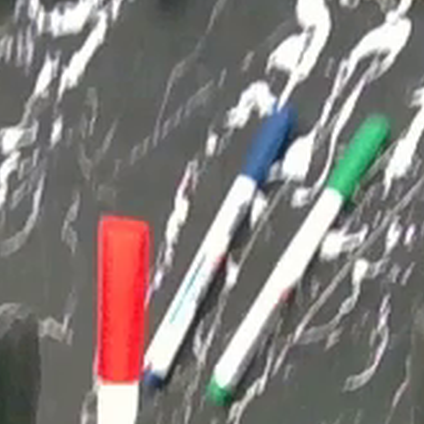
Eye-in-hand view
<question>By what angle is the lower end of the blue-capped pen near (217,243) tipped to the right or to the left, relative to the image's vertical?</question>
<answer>27 deg left</answer>
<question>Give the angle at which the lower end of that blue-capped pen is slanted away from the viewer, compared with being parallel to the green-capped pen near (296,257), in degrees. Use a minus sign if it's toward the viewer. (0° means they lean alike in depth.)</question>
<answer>-4</answer>
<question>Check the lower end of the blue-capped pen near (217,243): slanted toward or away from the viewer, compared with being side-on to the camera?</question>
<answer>Toward</answer>
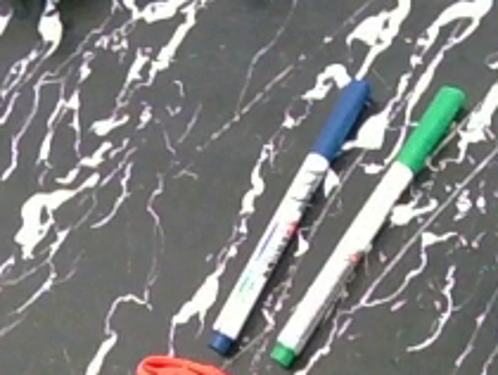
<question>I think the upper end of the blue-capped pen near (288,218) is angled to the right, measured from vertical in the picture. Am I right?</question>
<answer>Yes</answer>
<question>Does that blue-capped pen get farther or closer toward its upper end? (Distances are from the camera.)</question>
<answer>Farther</answer>
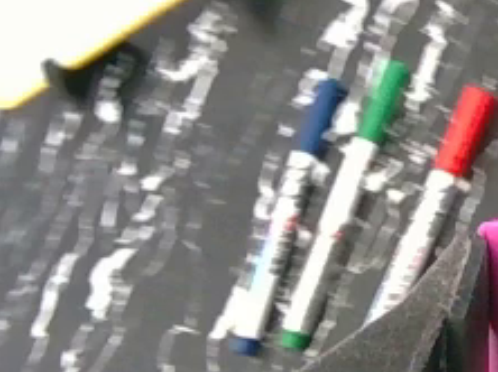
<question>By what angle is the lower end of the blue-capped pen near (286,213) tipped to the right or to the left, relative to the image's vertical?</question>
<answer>18 deg left</answer>
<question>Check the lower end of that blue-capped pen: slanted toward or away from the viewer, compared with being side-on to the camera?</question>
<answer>Toward</answer>
